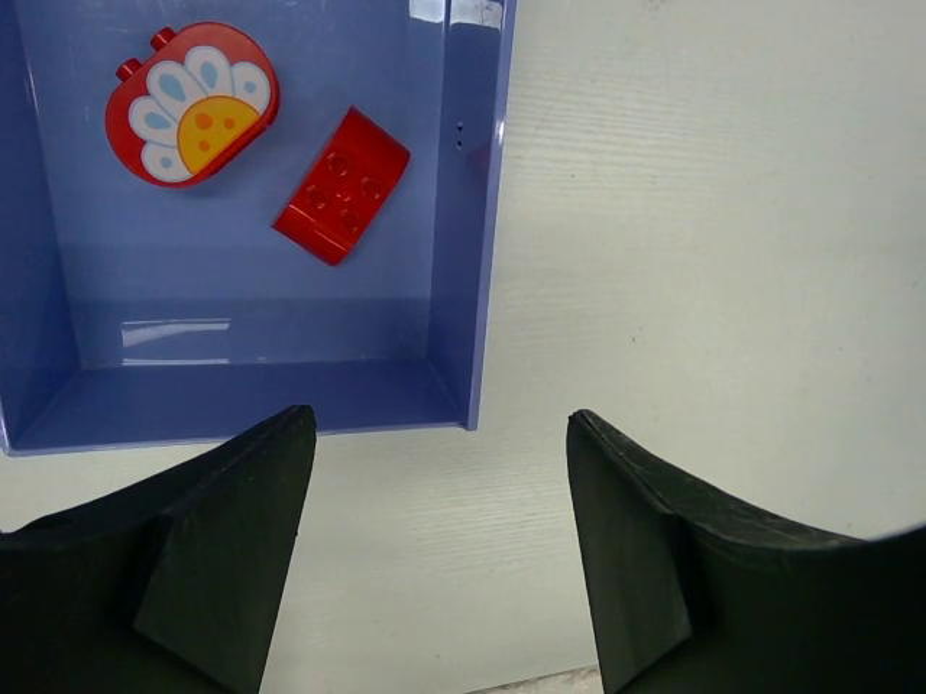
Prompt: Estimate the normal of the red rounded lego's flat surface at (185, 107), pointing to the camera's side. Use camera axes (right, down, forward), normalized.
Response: (0.26, 0.33, -0.91)

